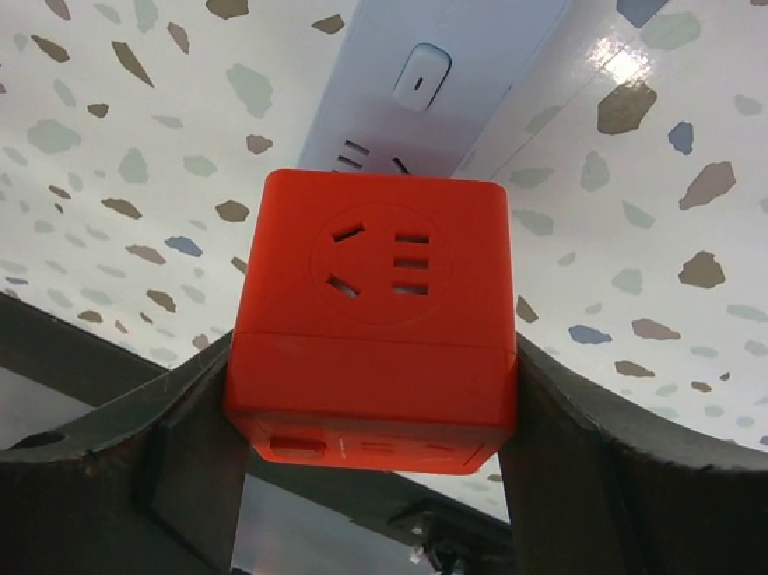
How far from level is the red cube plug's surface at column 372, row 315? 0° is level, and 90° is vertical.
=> 74°
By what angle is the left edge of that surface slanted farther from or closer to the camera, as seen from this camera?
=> 1° closer to the camera
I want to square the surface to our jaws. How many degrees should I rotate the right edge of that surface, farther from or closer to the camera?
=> turn it 2° closer to the camera
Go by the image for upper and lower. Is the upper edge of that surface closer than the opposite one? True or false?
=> false
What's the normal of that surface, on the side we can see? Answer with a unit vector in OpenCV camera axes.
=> (0.04, -0.40, -0.92)
